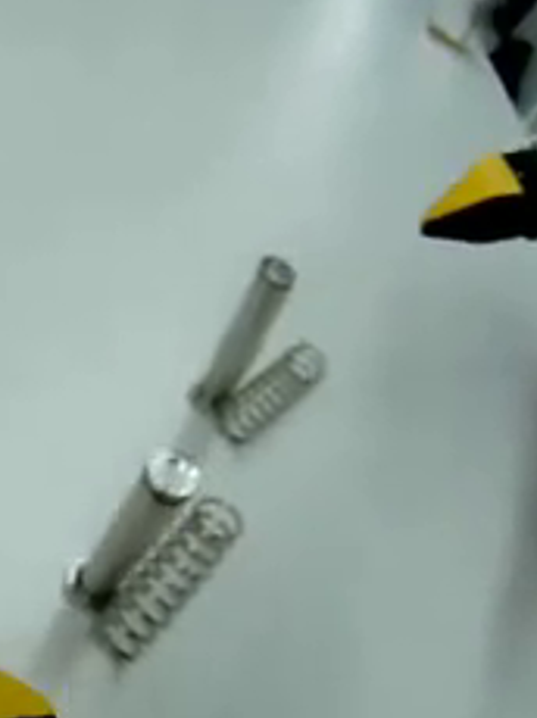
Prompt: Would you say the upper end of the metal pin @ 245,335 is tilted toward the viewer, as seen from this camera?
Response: yep

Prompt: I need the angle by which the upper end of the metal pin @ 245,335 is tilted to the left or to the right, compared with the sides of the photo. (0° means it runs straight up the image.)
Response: to the right by 29 deg

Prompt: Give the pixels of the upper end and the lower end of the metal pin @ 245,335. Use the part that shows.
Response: 284,261 and 203,408

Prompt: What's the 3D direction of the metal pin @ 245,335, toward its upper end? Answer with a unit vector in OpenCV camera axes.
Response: x=0.43, y=-0.64, z=-0.64

